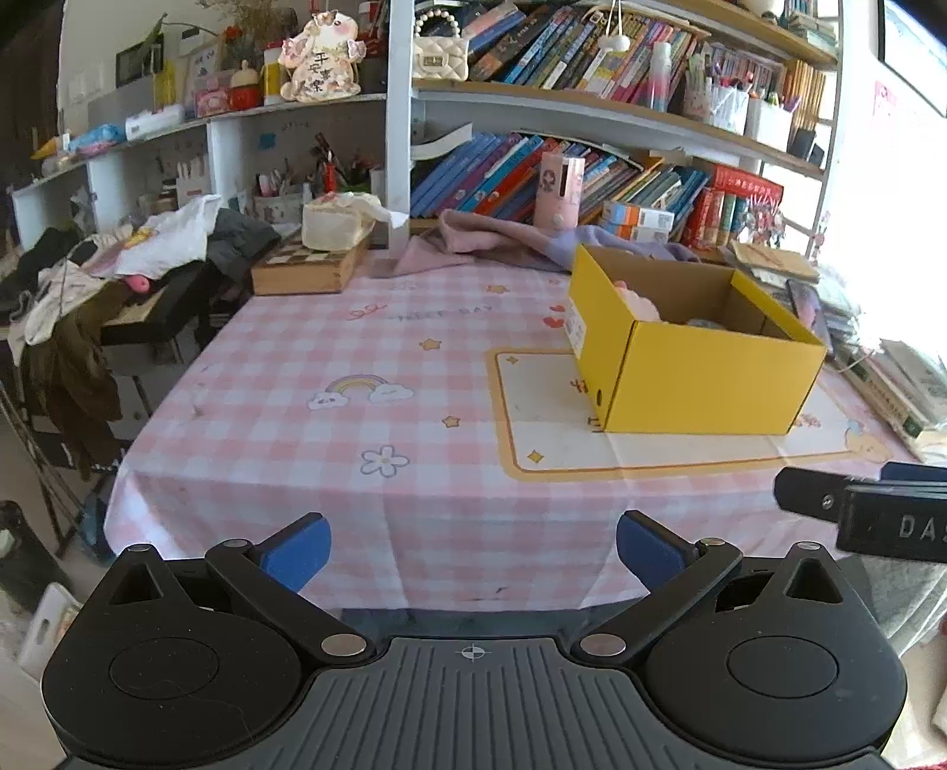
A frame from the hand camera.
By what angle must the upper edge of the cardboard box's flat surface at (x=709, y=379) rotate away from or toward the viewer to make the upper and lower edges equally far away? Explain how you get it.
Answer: Normal (right, down, forward): (0.00, 0.59, -0.81)
Result: turn it away from the viewer by 39°
